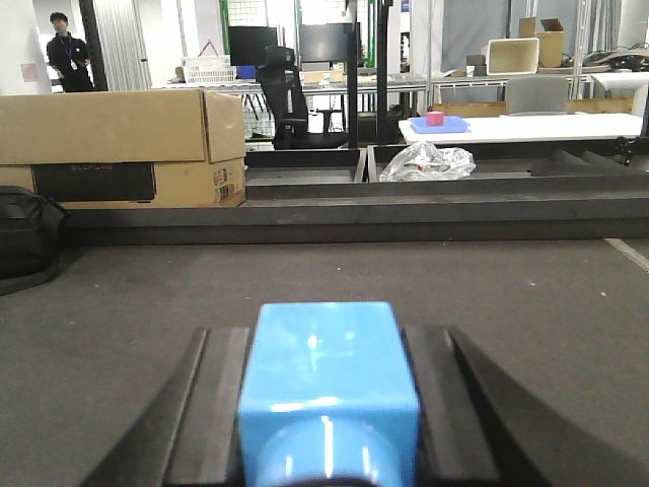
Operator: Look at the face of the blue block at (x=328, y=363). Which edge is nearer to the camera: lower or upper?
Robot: lower
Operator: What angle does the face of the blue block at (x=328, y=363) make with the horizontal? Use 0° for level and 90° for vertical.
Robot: 4 degrees
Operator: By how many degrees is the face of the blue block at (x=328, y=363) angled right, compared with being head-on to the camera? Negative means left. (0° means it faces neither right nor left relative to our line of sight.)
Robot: 2
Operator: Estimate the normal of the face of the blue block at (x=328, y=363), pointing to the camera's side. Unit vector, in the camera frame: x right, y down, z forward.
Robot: [0.02, -0.92, -0.40]
